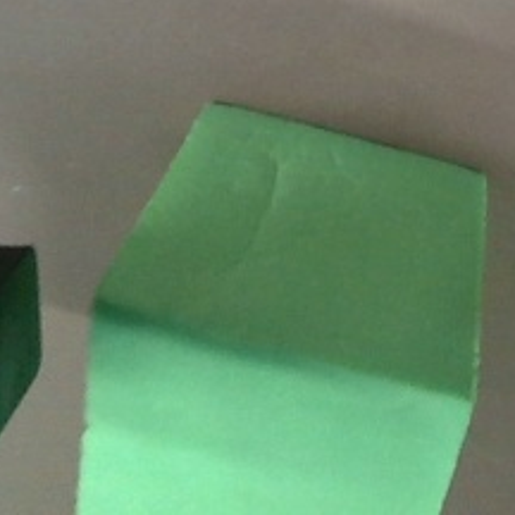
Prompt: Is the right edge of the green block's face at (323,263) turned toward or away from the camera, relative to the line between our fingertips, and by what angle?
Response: Away by 13°

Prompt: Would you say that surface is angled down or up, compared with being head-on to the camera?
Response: Up

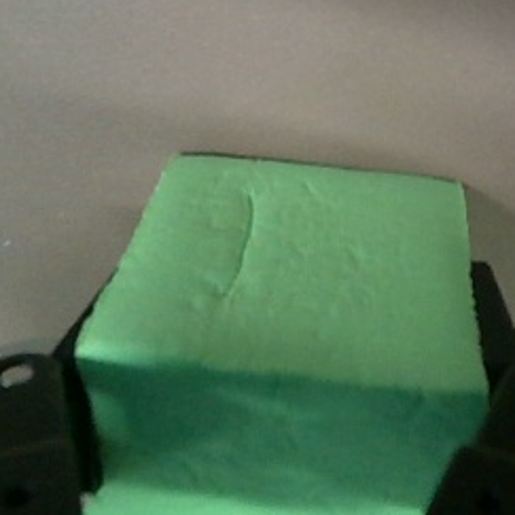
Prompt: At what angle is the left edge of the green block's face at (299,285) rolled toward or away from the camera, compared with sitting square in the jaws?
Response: Toward by 7°

